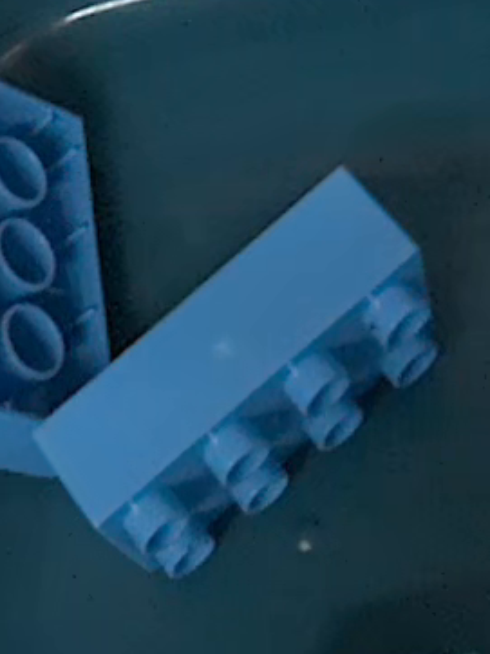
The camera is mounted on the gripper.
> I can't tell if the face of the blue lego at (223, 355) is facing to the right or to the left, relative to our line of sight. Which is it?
Left
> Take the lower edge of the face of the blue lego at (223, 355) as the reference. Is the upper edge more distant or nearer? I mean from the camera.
More distant
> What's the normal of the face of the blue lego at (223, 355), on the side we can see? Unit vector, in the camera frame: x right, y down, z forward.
x=-0.20, y=-0.36, z=-0.91
